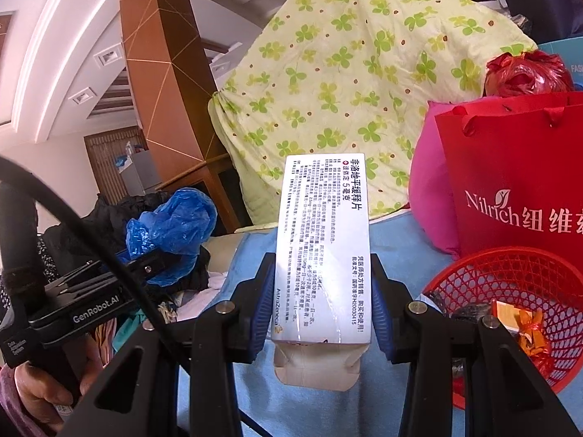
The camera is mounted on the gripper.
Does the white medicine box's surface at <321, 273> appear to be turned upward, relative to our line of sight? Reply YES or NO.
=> YES
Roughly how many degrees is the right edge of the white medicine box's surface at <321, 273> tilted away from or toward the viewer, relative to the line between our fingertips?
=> 7° toward
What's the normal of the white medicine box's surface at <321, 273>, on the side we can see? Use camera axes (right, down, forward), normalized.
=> (-0.22, -0.39, -0.90)
